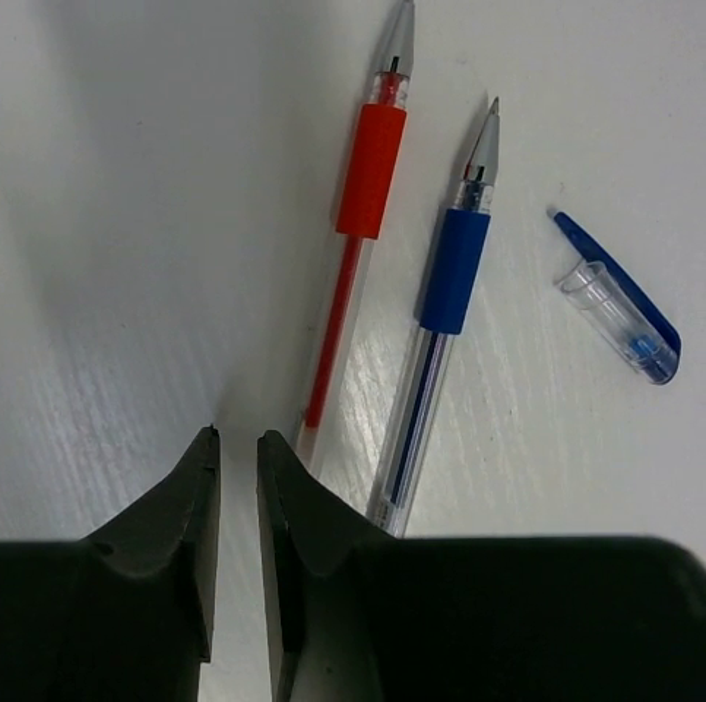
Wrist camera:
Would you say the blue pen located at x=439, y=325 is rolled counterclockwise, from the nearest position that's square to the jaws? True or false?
false
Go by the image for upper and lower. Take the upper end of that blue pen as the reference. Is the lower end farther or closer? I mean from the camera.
farther
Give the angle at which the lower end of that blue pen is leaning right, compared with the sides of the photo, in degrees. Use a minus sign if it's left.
-15
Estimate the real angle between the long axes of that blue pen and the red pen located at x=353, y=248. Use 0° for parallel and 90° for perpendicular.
1°
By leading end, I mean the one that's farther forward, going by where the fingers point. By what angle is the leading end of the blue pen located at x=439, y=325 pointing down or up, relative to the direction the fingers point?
60° up
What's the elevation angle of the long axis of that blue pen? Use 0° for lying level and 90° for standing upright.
3°
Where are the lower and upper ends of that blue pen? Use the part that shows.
x=381, y=530 and x=501, y=99
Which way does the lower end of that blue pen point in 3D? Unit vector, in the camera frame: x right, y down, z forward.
x=-0.21, y=0.94, z=0.27
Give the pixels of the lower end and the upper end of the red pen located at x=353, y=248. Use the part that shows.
x=304, y=461 and x=409, y=0
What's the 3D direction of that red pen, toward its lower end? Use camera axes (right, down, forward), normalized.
x=-0.23, y=0.94, z=0.26
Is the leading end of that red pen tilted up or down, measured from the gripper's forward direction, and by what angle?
60° up
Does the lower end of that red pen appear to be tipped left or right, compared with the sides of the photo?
left
